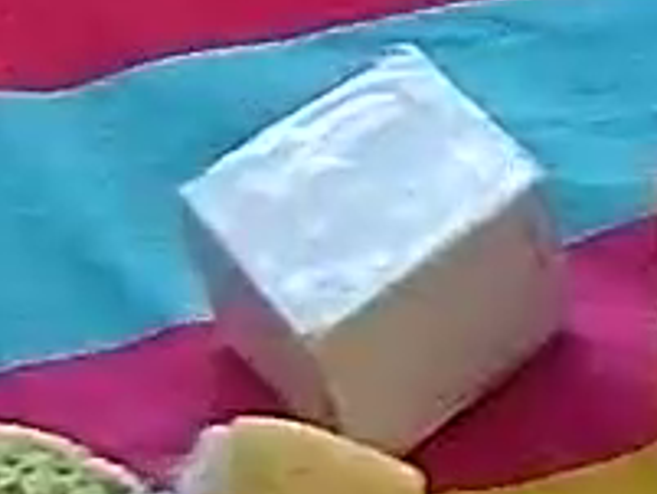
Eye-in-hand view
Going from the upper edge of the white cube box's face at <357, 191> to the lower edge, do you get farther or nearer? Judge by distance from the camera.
Nearer.
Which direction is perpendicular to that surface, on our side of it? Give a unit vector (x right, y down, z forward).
x=-0.20, y=-0.65, z=-0.73
